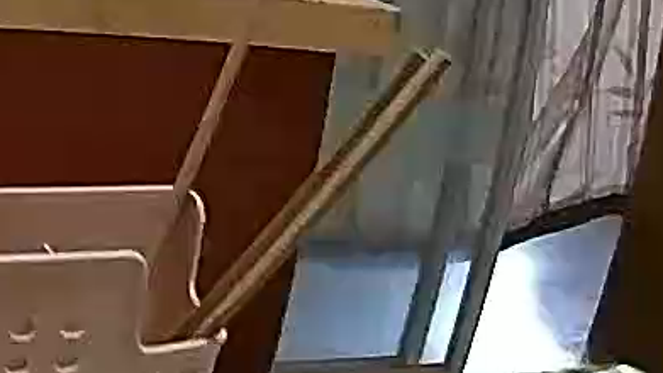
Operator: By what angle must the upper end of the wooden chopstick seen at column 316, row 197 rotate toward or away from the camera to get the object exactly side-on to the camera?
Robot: turn it away from the camera by 32°
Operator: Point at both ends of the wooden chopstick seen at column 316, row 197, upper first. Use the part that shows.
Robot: column 440, row 48 and column 185, row 341
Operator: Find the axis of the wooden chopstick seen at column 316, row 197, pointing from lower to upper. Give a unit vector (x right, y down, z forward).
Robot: (0.59, -0.64, -0.49)
